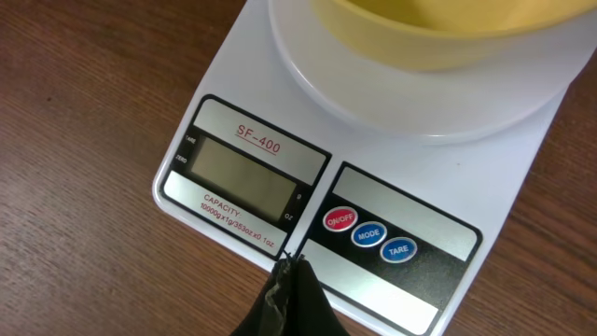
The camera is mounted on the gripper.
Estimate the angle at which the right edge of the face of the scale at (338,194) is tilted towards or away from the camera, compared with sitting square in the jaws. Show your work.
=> Normal (right, down, forward): x=-0.13, y=-0.03, z=-0.99
Line between the fingertips: x=1.00, y=0.01, z=0.00
Result: Towards the camera by 7 degrees.
